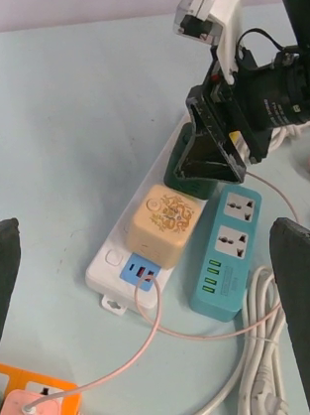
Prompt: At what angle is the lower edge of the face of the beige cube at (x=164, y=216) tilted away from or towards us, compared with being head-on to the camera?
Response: 30° towards.

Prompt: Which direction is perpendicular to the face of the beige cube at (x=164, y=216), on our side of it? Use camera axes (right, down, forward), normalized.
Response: [0.16, -0.51, -0.85]

